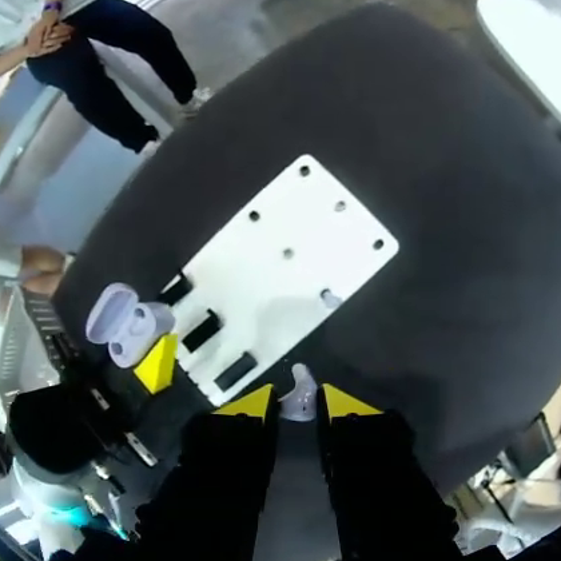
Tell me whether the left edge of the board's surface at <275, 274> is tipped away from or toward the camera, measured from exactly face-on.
away from the camera

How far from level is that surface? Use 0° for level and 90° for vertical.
0 deg

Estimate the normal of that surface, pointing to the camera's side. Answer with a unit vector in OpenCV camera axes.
[-0.20, -0.04, -0.98]

